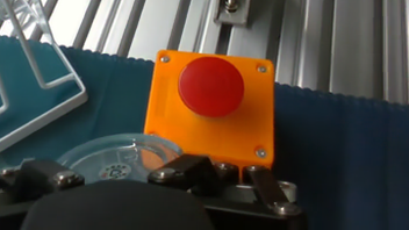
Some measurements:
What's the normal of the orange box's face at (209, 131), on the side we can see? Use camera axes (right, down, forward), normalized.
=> [0.03, -0.44, -0.90]
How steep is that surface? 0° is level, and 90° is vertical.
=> 1°.
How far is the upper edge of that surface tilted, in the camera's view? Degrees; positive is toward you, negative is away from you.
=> -25
